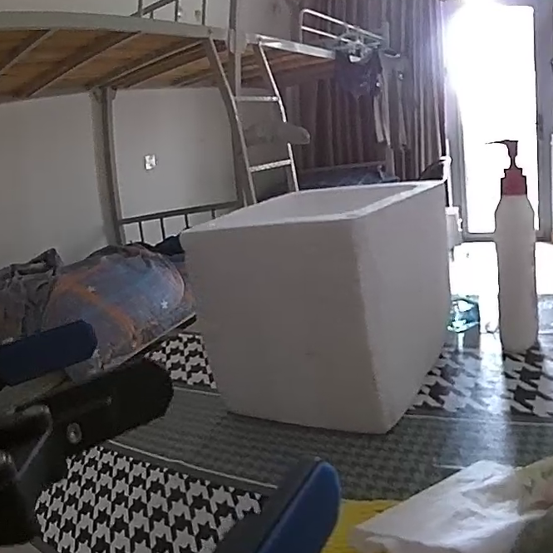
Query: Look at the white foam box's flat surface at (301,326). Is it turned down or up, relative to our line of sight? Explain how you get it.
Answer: Normal (right, down, forward): (-0.57, 0.31, -0.76)
Result: Down
